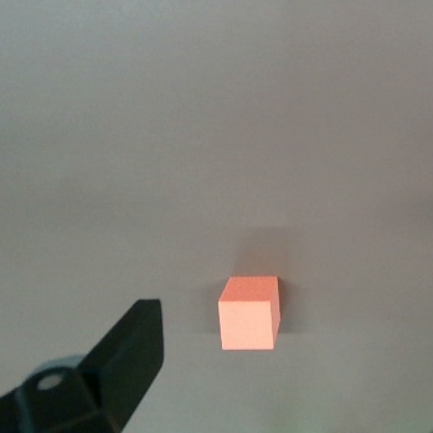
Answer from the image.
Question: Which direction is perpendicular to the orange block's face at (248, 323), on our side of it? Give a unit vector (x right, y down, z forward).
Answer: [-0.25, 0.35, -0.90]

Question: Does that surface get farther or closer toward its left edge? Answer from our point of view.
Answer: Farther.

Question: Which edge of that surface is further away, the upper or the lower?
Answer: Lower.

